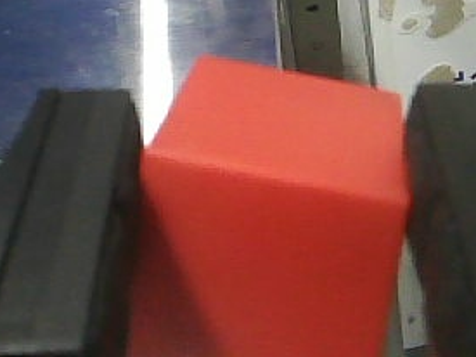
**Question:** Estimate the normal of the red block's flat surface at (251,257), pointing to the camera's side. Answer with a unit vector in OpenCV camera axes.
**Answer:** [-0.07, 0.57, -0.82]

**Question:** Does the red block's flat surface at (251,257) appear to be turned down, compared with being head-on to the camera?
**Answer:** Yes.

